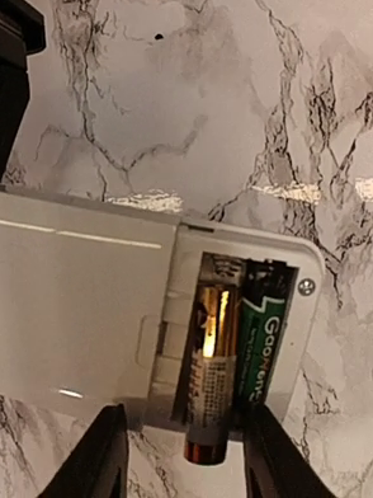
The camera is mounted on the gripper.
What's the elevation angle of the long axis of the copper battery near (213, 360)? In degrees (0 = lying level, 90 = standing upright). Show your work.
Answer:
Ends: upper (220, 256); lower (204, 464)
Axis, lower to upper (right, down, forward): x=0.06, y=-1.00, z=-0.03
Up: x=-0.34, y=0.13, z=-0.93
Result: 7 degrees
